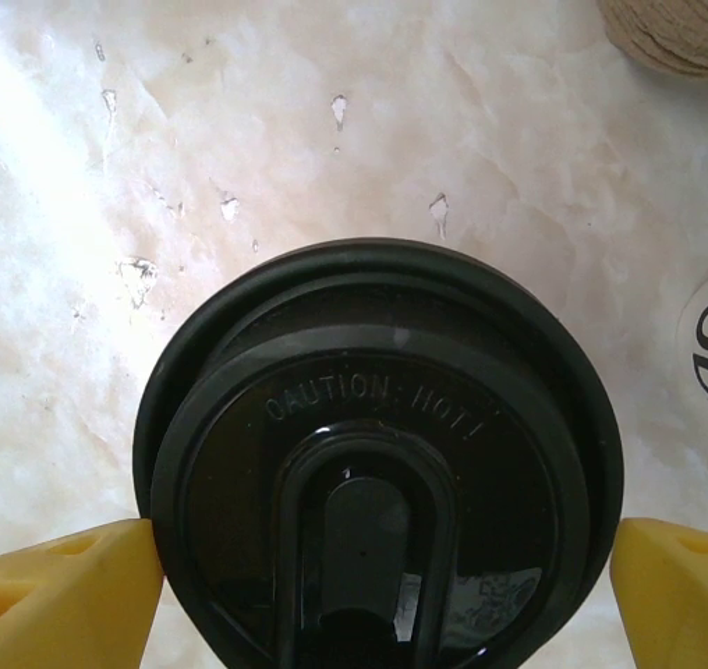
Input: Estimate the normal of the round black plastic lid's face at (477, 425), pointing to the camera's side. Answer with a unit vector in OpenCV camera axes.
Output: [-0.09, 0.28, -0.95]
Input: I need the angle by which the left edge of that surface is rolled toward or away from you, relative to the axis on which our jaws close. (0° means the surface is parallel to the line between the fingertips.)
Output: away from me by 3 degrees
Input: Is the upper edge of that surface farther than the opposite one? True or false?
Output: false
